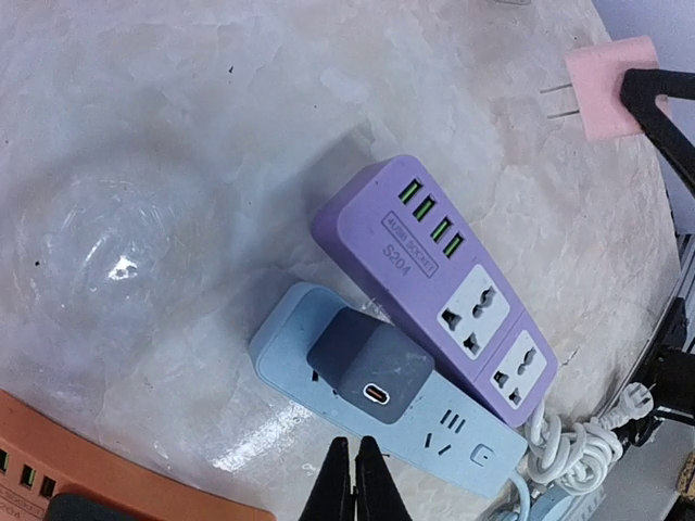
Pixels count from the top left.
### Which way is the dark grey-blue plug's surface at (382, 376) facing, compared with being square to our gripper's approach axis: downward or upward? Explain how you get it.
Normal (right, down, forward): [0.31, 0.02, -0.95]
Fingers: [0.00, -0.44, 0.90]
Result: upward

